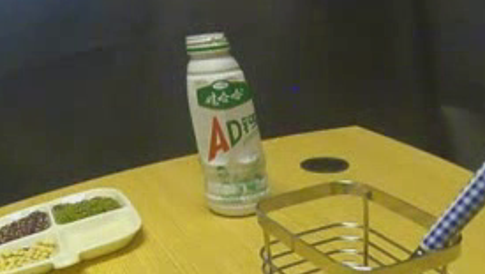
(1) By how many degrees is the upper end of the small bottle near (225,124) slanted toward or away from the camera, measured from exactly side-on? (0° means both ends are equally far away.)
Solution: toward by 7 degrees
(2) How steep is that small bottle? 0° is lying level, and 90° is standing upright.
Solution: 84 degrees
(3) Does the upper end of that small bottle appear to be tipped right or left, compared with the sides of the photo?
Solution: left
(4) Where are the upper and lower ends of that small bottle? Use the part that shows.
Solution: (203,34) and (242,216)
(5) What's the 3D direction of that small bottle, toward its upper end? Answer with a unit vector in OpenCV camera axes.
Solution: x=-0.14, y=-0.98, z=-0.15
